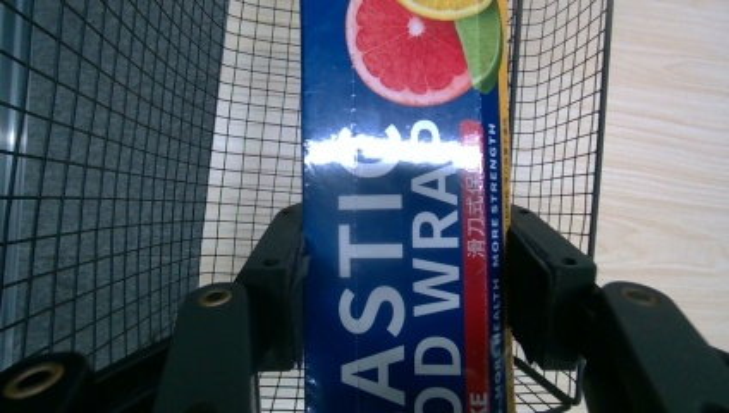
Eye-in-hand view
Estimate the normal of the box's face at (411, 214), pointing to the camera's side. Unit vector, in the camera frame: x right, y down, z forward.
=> (-0.06, -0.03, -1.00)
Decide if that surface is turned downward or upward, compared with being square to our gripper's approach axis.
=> up
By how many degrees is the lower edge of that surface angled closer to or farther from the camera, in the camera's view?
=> 0°
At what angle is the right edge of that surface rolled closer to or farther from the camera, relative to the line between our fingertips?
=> closer by 3°
